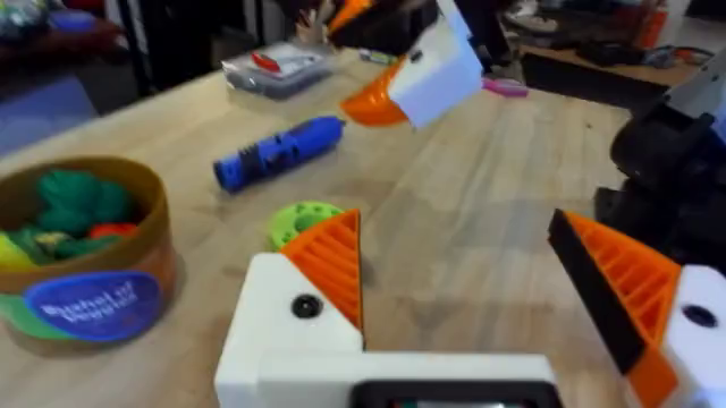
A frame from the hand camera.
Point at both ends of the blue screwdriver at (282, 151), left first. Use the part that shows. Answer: (218, 181) and (345, 123)
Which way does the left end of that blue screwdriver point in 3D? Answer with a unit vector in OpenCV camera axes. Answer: [-0.66, 0.43, -0.61]
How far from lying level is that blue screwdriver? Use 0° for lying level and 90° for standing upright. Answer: 3 degrees
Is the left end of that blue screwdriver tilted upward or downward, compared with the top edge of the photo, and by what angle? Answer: 24 degrees downward
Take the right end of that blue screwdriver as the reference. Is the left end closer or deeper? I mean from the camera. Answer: closer
